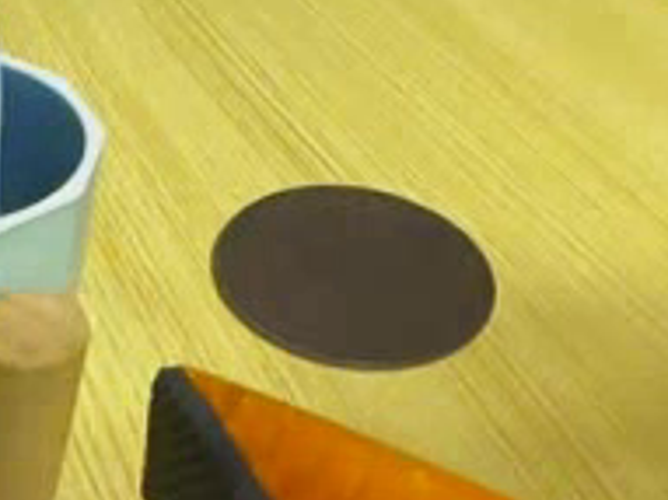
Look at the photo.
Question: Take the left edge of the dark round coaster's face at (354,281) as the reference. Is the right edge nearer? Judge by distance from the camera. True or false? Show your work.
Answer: Normal (right, down, forward): [0.24, -0.71, -0.66]
Result: false

